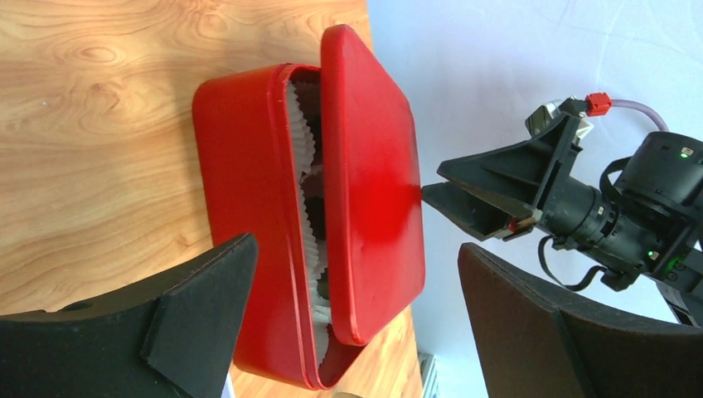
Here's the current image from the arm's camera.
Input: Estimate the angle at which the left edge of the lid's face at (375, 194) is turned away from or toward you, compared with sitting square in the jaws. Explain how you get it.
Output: Normal (right, down, forward): x=0.92, y=-0.07, z=-0.39
Line between the fingertips: x=1.00, y=0.02, z=-0.03
Result: 68 deg toward.
